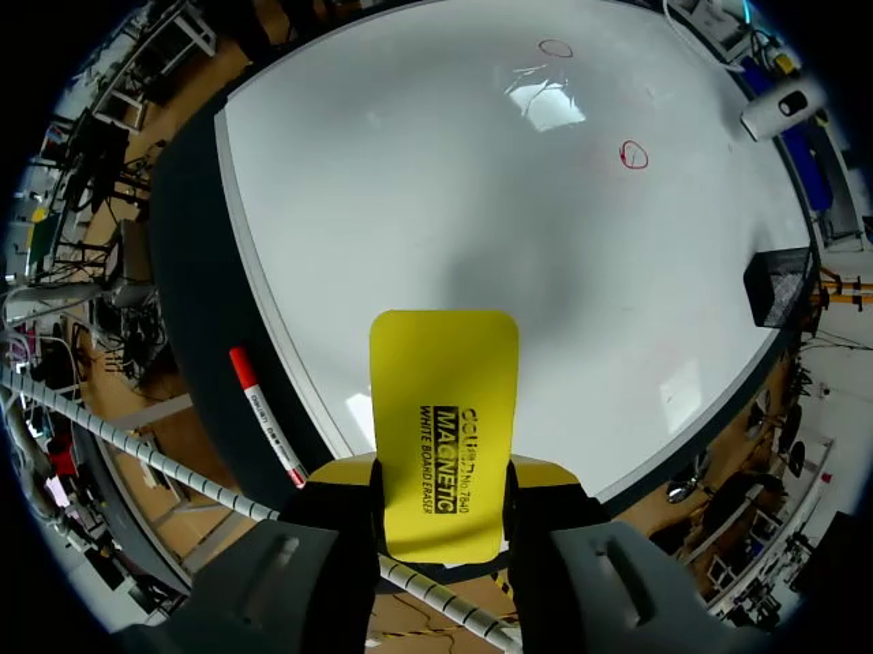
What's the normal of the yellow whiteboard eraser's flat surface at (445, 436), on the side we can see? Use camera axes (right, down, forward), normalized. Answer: x=-0.05, y=-0.01, z=-1.00
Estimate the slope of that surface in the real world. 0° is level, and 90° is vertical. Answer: 4°
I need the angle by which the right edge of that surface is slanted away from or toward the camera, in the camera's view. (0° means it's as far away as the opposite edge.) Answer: 1° toward
